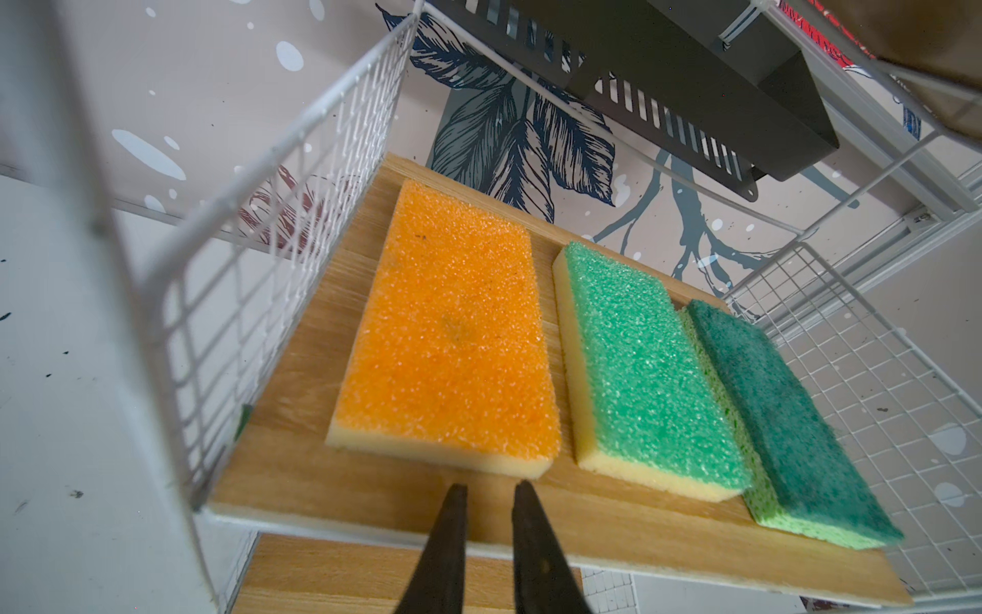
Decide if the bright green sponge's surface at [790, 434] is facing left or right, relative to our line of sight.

Right.

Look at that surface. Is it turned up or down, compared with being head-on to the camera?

Up.

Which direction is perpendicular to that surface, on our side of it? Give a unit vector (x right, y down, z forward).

[0.40, -0.63, -0.67]

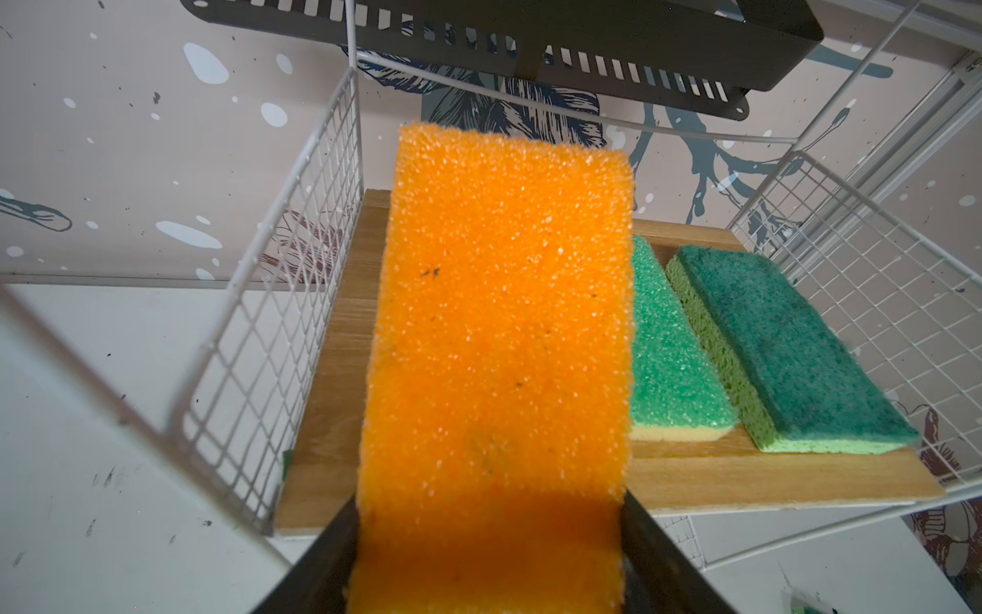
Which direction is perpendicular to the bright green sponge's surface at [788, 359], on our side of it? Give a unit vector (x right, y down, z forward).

[0.17, -0.64, -0.75]

